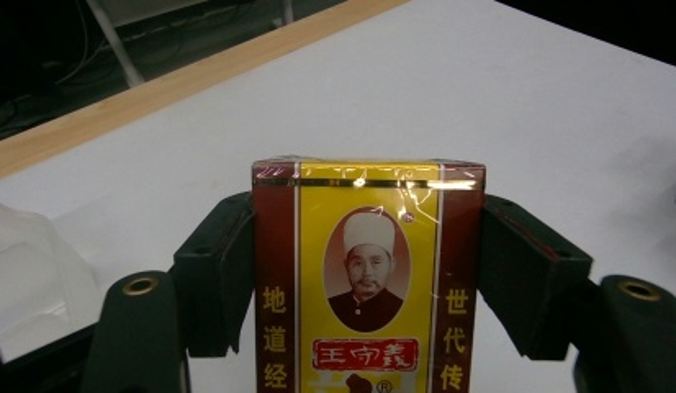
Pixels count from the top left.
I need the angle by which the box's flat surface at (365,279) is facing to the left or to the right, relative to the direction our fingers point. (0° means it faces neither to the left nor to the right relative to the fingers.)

1° left

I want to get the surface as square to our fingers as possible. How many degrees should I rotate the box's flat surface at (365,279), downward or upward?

turn it 10° down

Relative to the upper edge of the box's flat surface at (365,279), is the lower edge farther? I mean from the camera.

yes

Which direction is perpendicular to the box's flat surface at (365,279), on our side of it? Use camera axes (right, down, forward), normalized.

(0.01, 0.13, -0.99)

